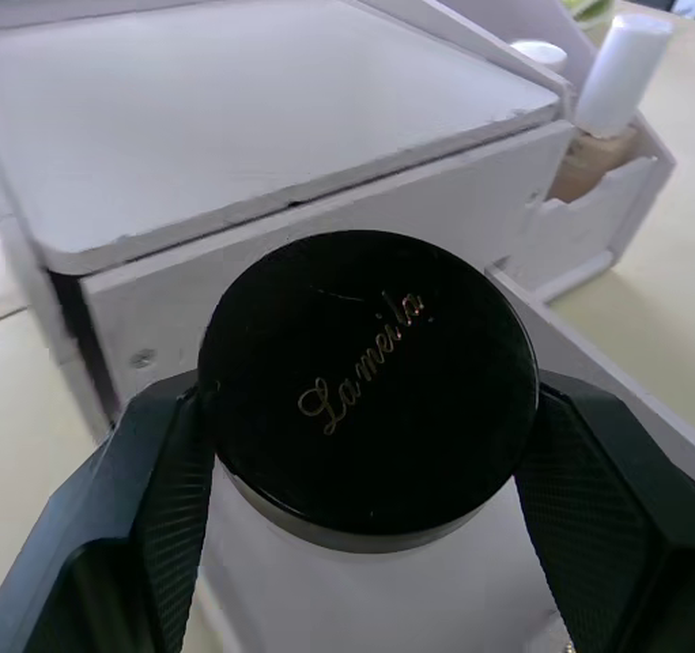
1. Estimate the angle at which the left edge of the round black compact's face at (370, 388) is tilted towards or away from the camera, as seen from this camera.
towards by 7°
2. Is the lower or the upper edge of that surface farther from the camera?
upper
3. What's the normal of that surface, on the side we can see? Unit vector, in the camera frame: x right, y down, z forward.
(0.08, -0.41, -0.91)
